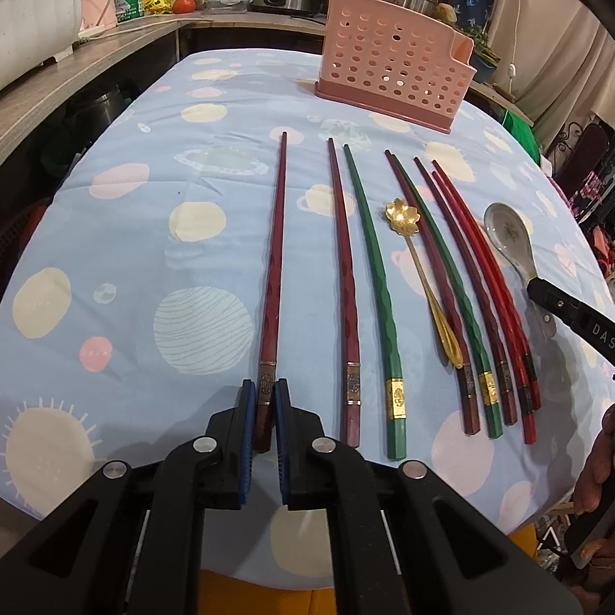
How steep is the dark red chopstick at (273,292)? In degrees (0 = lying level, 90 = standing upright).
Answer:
0°
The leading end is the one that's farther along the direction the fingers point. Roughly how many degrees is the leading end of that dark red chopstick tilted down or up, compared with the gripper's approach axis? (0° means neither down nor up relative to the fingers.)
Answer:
48° up
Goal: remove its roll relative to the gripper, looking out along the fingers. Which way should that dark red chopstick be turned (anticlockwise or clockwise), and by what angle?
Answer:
turn it 6° anticlockwise
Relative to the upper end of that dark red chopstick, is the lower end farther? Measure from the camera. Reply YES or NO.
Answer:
NO
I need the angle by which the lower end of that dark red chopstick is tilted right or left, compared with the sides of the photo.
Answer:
4° left
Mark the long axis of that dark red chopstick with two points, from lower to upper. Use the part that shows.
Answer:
(260,452) and (284,132)
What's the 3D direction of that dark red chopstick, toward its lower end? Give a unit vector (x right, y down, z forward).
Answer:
x=-0.01, y=0.89, z=-0.46
